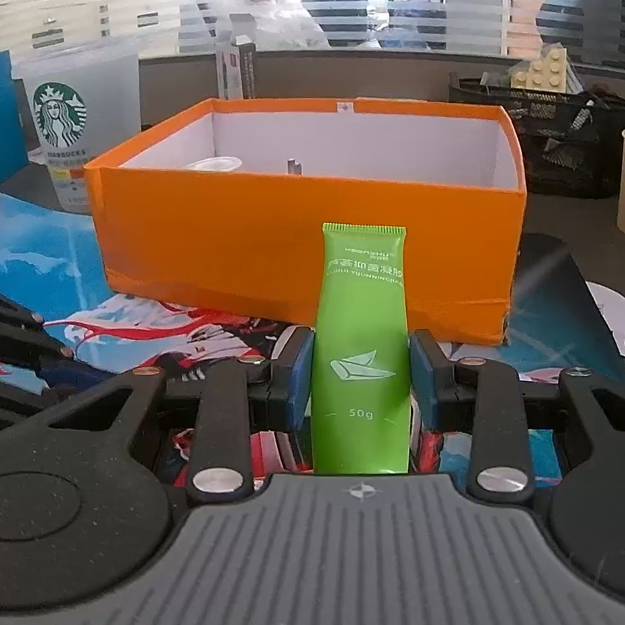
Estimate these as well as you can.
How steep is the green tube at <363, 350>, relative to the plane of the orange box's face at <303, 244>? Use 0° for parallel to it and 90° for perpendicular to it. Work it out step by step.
Ends: lower <354, 476>; upper <371, 224>
Axis, upper to lower (right, down, forward): x=-0.12, y=0.78, z=-0.61
Other normal: x=-0.29, y=0.59, z=-0.75
Result: 74°

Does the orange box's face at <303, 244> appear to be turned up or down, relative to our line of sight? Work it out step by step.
Normal (right, down, forward): x=-0.29, y=0.59, z=-0.75
Result: Down

